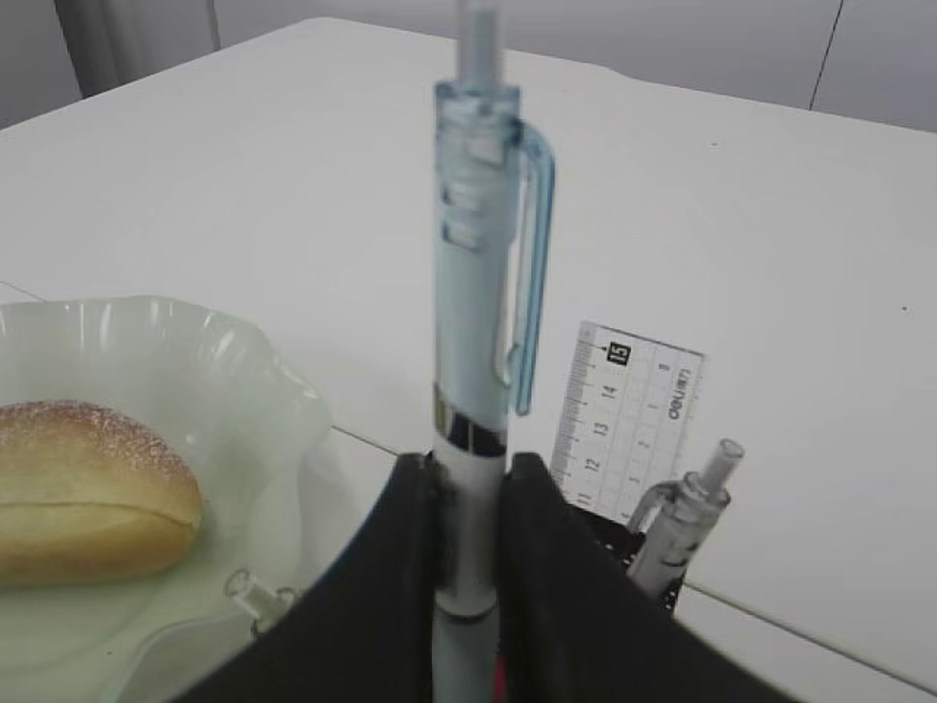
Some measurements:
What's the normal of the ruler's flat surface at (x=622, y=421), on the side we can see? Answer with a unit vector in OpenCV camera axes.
x=-0.47, y=0.31, z=-0.83
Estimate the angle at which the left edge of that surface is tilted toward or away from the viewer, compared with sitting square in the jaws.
Away by 29 degrees
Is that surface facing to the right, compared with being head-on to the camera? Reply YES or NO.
NO
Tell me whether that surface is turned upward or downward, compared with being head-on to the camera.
Down
